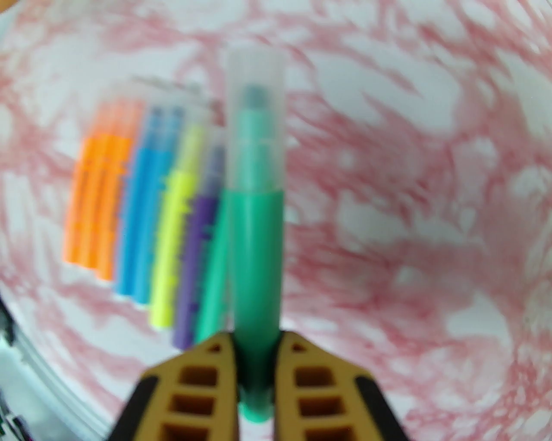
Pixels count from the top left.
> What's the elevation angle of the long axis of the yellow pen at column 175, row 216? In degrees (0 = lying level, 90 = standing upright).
3°.
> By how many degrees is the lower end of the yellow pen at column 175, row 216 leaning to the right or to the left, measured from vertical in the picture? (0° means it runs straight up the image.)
Left by 11°.
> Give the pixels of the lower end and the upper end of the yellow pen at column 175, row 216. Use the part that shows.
column 157, row 327 and column 202, row 106
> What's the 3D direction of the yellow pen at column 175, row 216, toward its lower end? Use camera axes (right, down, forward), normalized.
[-0.23, 0.97, 0.06]
